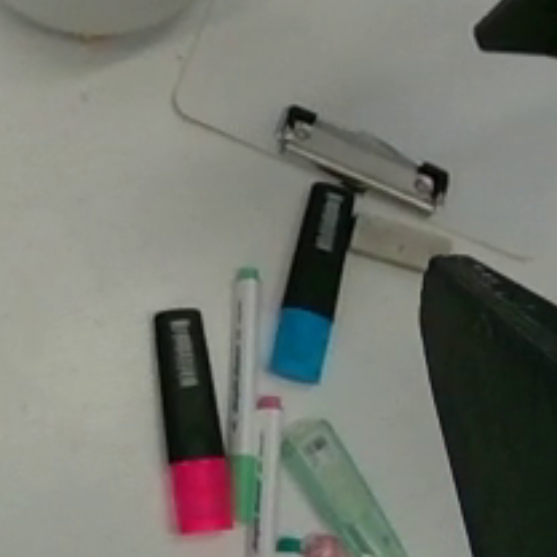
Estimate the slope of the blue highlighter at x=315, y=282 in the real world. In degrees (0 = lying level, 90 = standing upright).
2 degrees
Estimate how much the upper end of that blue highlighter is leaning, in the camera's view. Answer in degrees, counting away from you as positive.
21
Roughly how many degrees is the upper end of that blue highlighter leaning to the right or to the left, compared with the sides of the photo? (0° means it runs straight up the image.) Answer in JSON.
{"direction": "right", "degrees": 13}
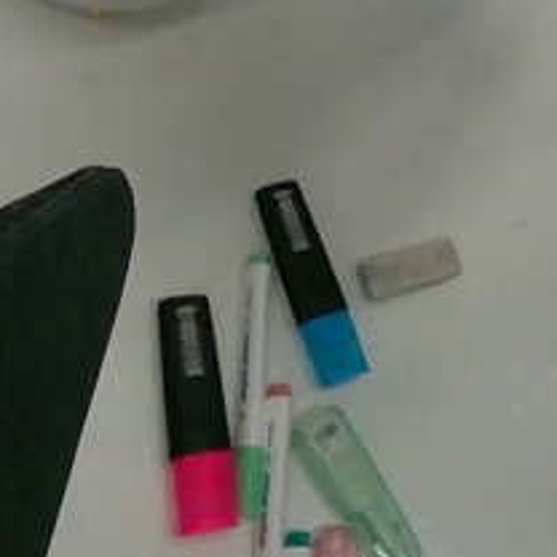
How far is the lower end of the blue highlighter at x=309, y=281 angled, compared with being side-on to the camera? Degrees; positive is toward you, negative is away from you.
10
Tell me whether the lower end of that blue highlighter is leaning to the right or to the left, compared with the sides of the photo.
right
